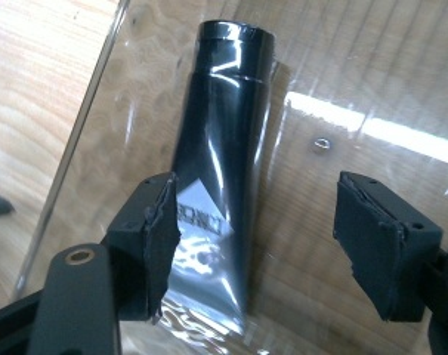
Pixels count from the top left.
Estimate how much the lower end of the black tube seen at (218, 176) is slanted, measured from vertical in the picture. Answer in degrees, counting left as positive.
5
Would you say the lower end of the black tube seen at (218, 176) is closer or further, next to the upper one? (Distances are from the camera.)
further
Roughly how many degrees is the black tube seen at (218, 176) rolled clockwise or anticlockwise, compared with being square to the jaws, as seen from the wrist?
5 deg clockwise
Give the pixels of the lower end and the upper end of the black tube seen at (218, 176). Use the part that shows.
(205, 330) and (231, 22)
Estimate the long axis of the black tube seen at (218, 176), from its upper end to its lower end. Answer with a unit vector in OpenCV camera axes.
[-0.09, 0.99, 0.15]
